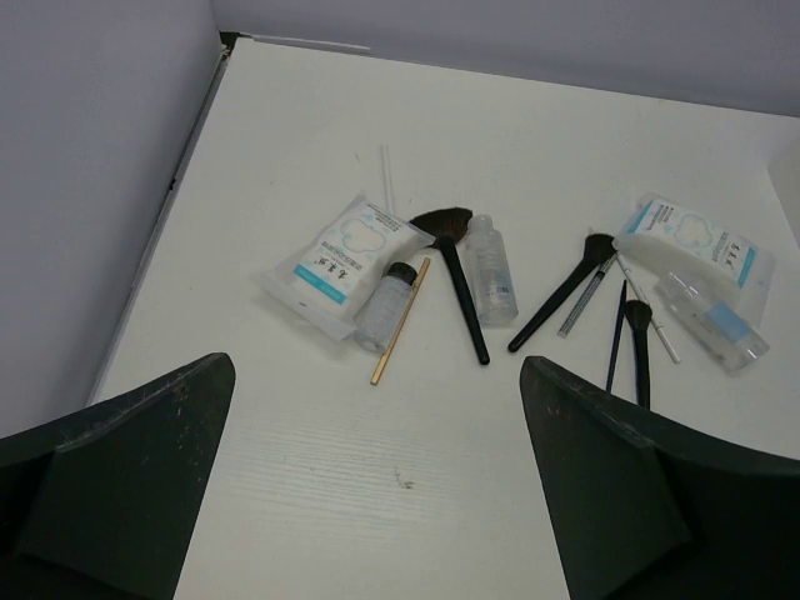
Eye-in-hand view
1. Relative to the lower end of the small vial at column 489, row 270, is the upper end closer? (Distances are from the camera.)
no
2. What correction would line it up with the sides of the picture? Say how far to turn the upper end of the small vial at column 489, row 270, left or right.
turn it 11 degrees right
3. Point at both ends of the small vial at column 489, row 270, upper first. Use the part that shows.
column 477, row 215 and column 499, row 324
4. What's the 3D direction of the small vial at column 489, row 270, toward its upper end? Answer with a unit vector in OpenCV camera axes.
x=-0.08, y=-0.87, z=0.49
